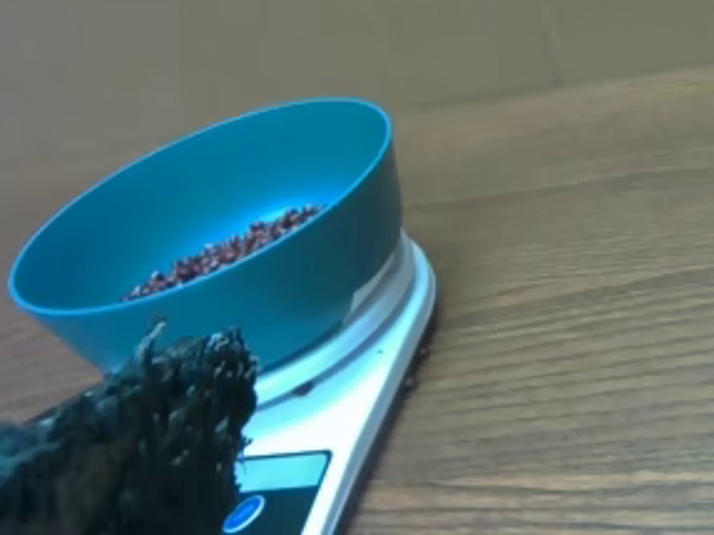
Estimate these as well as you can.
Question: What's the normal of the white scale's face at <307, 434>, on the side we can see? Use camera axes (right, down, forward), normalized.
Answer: (-0.36, -0.75, -0.56)

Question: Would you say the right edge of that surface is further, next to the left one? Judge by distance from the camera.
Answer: no

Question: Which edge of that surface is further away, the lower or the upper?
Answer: the upper edge

